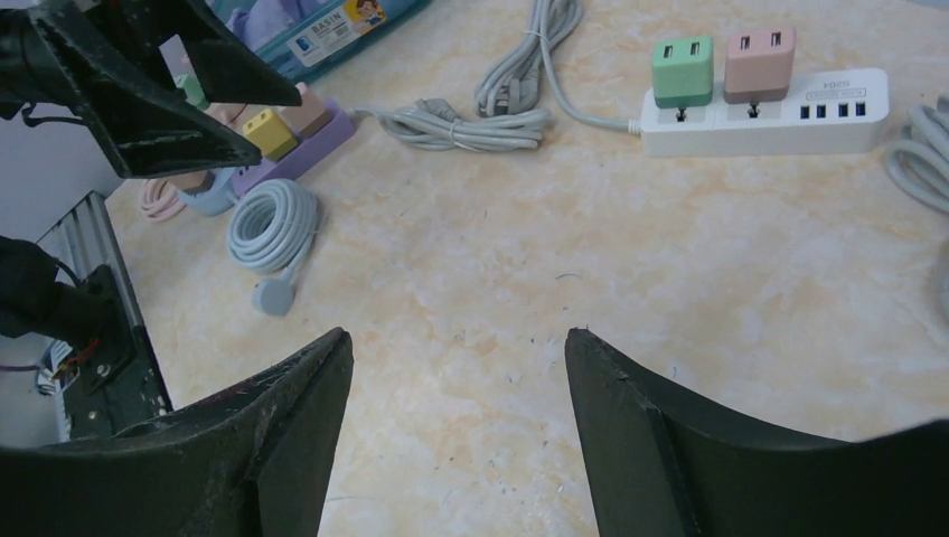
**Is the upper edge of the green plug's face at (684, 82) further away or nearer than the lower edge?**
nearer

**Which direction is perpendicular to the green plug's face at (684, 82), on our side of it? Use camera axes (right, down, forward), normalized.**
[-0.26, 0.89, -0.38]

